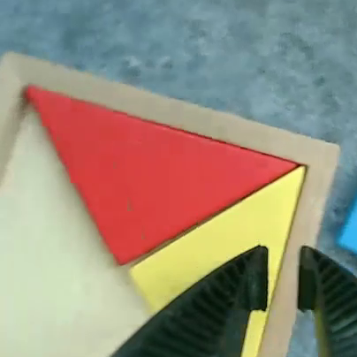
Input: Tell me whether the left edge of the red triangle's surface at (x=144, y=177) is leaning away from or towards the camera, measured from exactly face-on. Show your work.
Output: Normal (right, down, forward): x=-0.16, y=-0.12, z=-0.98
Result: away
